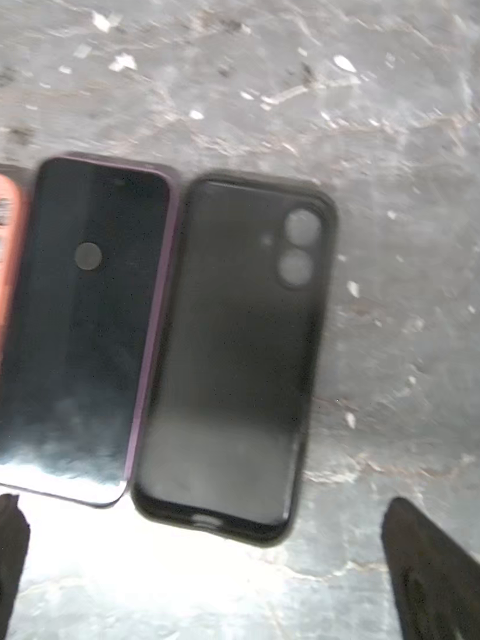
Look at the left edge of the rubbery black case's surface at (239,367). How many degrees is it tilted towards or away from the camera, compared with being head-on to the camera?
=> towards the camera by 3°
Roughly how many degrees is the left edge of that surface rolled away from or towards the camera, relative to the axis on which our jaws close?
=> away from the camera by 2°
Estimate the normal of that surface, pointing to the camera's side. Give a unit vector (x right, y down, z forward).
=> [0.05, -0.03, -1.00]
